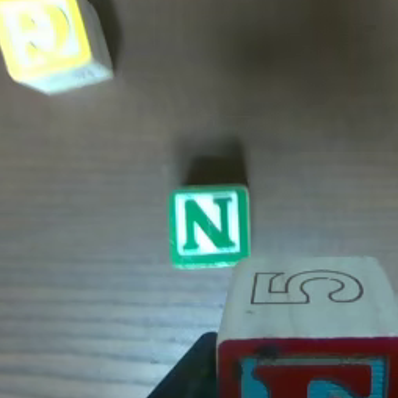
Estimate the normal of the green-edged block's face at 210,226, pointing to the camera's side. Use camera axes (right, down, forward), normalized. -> (-0.10, 0.03, -0.99)
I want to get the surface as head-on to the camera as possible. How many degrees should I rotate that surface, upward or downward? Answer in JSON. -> {"turn": "up", "degrees": 5}
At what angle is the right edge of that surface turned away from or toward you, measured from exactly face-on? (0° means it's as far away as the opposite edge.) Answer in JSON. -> {"direction": "toward", "degrees": 4}
